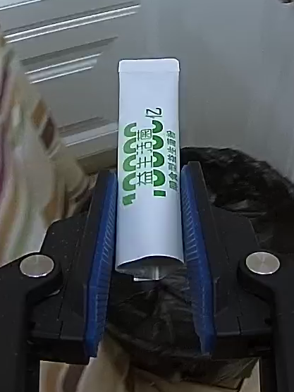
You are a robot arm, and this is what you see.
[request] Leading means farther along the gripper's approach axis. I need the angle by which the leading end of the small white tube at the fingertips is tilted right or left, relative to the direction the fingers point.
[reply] 1° right
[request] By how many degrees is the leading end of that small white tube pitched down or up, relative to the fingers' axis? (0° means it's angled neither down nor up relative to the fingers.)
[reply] 26° up
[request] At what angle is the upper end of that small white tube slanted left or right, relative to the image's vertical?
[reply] 1° right
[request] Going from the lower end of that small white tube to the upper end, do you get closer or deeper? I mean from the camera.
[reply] Deeper
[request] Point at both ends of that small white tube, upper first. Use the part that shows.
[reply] (x=151, y=58) and (x=146, y=278)
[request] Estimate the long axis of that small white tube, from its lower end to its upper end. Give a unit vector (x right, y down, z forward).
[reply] x=0.02, y=-0.84, z=0.54
